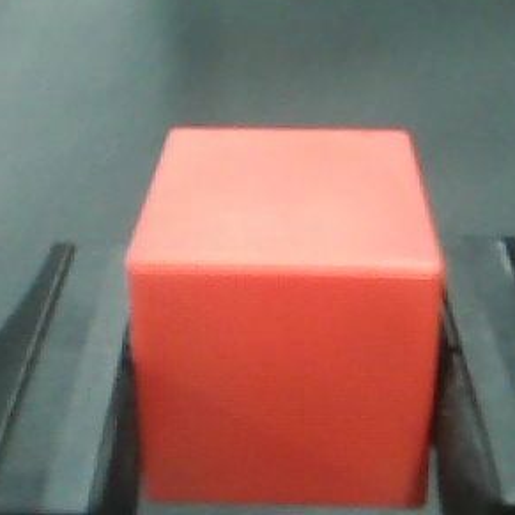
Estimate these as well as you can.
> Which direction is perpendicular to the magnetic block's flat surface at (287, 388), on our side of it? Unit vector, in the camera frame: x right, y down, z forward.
(-0.03, 0.59, -0.81)
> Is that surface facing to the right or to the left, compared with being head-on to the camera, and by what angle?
0°
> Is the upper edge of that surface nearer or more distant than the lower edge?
nearer
